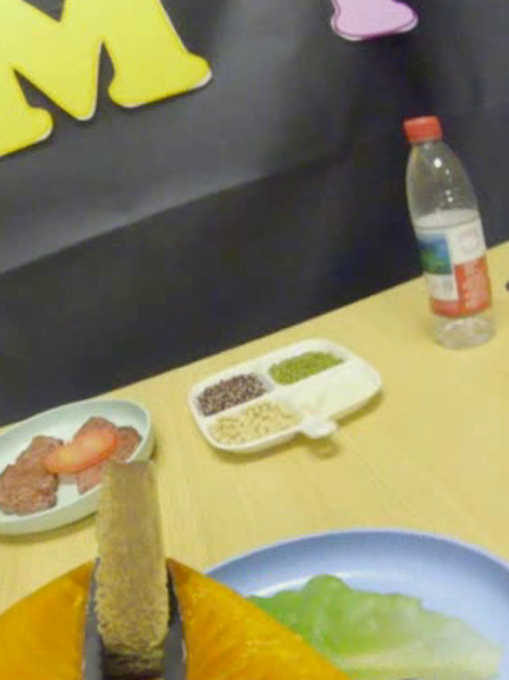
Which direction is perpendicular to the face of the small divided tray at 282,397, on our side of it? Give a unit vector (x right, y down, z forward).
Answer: x=-0.31, y=-0.88, z=-0.35
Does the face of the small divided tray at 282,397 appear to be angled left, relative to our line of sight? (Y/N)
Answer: Y
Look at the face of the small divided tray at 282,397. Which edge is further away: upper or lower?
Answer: upper
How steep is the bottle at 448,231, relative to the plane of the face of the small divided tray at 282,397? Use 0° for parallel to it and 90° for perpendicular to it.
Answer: 81 degrees
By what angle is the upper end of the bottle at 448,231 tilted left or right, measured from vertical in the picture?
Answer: 12 degrees left
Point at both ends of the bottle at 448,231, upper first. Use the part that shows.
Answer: 417,117 and 467,347
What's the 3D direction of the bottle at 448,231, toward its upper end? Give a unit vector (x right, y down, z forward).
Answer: x=-0.21, y=-0.94, z=-0.26
